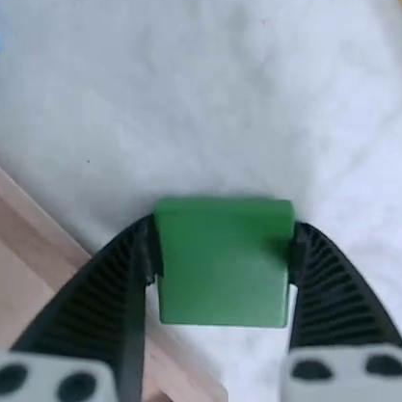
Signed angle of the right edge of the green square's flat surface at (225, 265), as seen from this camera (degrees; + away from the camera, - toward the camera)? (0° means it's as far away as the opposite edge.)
-3
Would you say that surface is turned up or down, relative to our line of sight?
down
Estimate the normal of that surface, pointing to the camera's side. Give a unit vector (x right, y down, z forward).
[-0.09, 0.44, -0.90]
